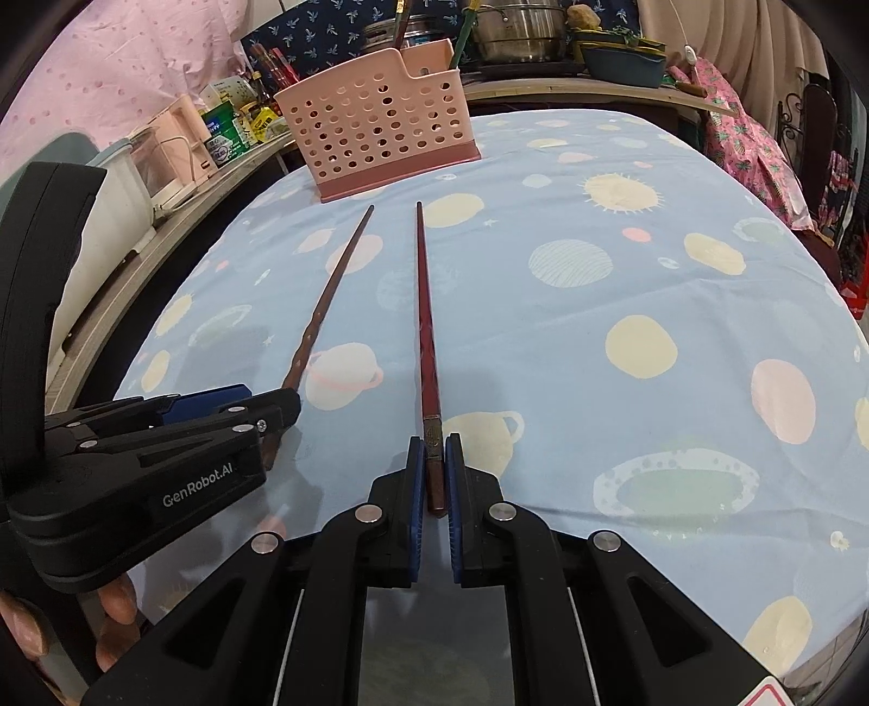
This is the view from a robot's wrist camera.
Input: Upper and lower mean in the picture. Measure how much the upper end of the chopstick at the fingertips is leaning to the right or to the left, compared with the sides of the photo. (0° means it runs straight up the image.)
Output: 3° left.
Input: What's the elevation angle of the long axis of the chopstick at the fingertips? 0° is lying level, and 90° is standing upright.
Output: 1°.
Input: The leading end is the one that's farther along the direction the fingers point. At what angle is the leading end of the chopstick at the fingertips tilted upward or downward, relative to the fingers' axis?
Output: 36° up.
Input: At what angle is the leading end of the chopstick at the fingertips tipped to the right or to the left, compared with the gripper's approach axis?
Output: 4° left.
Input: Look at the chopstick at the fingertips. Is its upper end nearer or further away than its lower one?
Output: Further away.
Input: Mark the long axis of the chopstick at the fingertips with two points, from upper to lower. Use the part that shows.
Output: [419, 202] and [438, 516]
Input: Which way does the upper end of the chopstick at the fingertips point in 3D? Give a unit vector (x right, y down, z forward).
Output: [-0.06, -0.75, 0.66]
